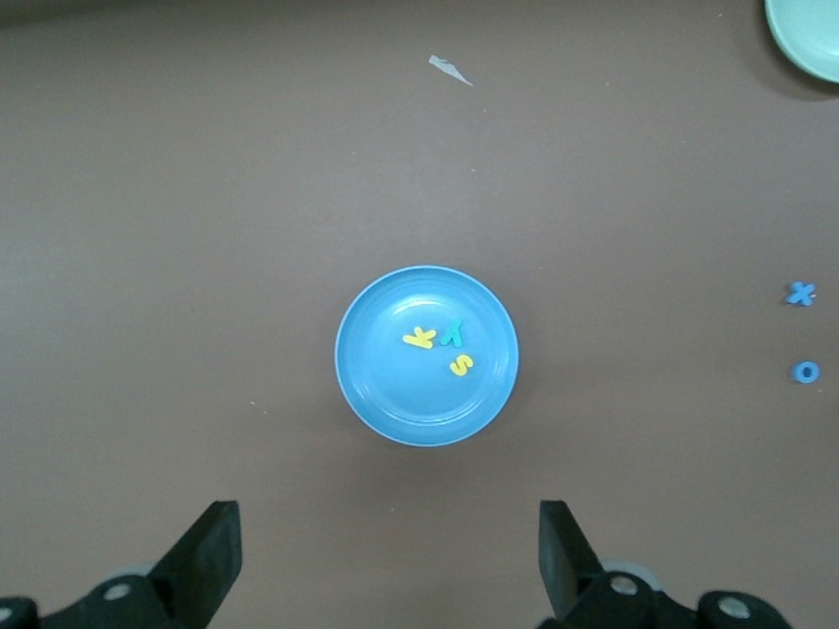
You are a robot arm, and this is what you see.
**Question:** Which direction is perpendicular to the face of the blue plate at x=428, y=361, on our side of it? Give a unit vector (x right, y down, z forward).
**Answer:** (-0.03, 0.05, -1.00)

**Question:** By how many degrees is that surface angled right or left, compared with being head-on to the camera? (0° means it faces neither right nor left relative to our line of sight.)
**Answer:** 1 degree left.

